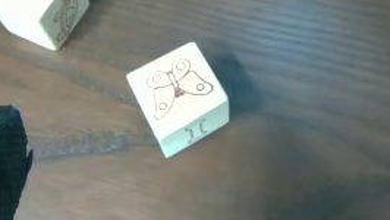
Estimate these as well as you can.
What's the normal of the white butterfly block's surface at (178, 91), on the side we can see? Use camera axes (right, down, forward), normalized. (-0.04, -0.26, -0.97)
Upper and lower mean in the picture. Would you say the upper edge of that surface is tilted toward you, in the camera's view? no
